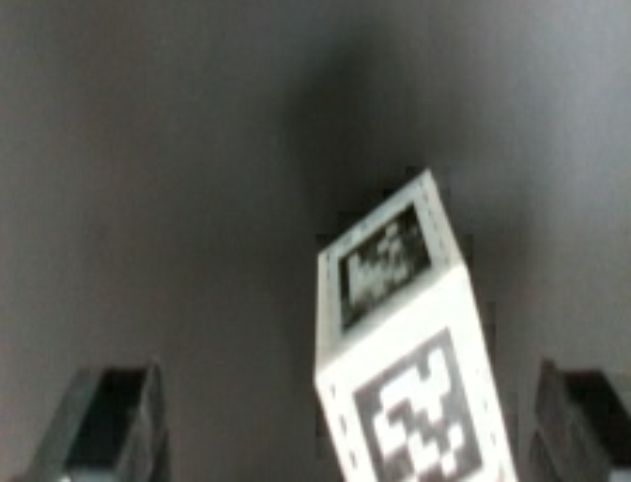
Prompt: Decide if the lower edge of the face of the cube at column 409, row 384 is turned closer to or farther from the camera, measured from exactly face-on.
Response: farther

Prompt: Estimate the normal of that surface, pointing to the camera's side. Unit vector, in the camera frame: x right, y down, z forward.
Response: (-0.03, 0.39, -0.92)

